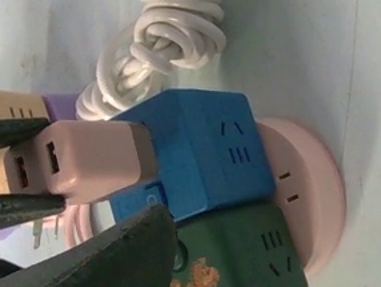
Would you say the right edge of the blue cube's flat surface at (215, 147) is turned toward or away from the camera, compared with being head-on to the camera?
away
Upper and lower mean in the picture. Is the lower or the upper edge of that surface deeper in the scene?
upper
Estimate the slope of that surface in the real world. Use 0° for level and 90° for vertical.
89 deg
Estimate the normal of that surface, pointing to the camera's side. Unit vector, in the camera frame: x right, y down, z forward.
[0.69, -0.36, -0.62]
